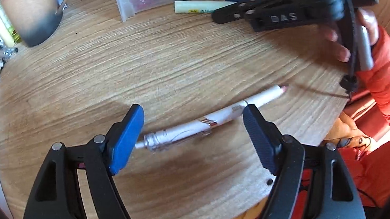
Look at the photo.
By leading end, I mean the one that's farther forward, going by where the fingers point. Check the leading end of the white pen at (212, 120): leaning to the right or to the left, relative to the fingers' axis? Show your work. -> Ends: right (286, 84); left (135, 147)
Axis, left to right (right, down, forward): [0.92, -0.34, 0.20]
Fingers: [-0.02, -0.52, 0.86]
Result: Right
